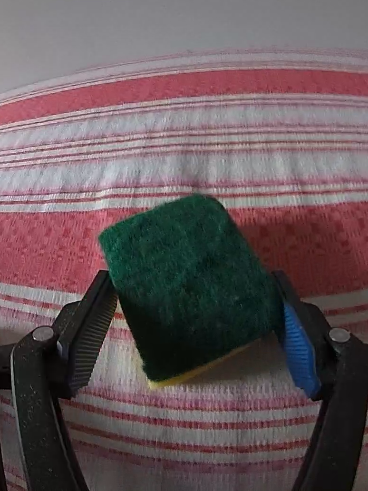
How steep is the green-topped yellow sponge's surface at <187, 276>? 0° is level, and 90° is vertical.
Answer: 3 deg
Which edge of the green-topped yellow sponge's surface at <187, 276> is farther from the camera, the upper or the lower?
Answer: upper
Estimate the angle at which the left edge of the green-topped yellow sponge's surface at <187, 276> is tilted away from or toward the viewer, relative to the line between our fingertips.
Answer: away by 5 deg
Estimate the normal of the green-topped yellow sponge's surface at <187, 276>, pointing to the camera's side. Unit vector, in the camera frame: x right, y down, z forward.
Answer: (-0.10, -0.53, -0.84)
